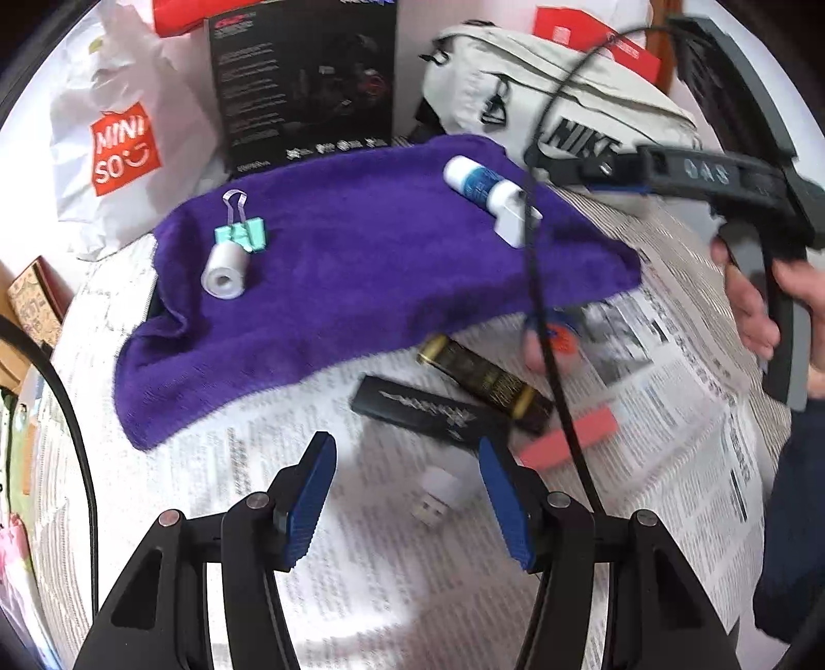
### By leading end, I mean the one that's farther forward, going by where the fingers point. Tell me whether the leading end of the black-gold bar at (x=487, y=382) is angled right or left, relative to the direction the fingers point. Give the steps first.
Ends: left (x=425, y=341); right (x=549, y=423)
Axis, right to left (right, down, forward): (-0.80, -0.51, 0.32)
Fingers: (-0.03, -0.19, 0.98)
Result: Left

